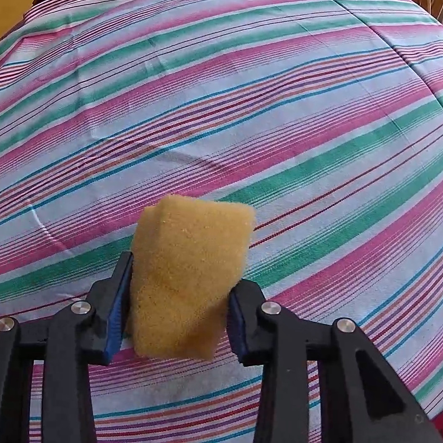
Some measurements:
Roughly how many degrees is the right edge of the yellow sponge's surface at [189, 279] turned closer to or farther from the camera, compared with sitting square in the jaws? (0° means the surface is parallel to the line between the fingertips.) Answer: closer to the camera by 4 deg
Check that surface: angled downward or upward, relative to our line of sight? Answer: downward
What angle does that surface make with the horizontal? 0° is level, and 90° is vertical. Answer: 22 deg
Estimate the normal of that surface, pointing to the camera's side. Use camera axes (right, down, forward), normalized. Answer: x=0.12, y=0.07, z=-0.99
